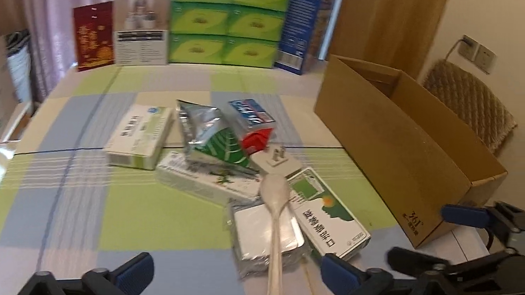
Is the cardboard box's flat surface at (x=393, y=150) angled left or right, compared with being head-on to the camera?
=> Left.
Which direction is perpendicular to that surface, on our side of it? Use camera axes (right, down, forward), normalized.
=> x=-0.93, y=0.09, z=-0.37
